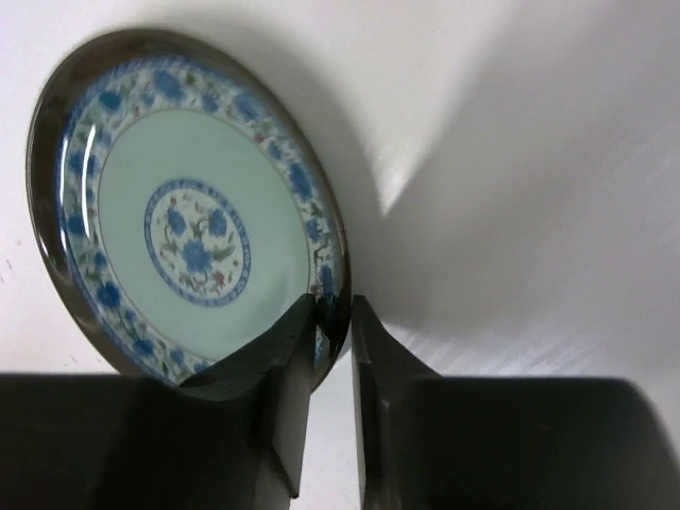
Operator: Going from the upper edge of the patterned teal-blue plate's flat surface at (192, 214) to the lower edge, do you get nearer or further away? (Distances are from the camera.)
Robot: Further away.
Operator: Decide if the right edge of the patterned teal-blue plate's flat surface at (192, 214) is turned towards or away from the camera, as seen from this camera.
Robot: Towards.
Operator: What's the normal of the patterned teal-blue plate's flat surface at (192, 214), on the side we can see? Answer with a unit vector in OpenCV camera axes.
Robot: [-0.39, 0.33, -0.86]
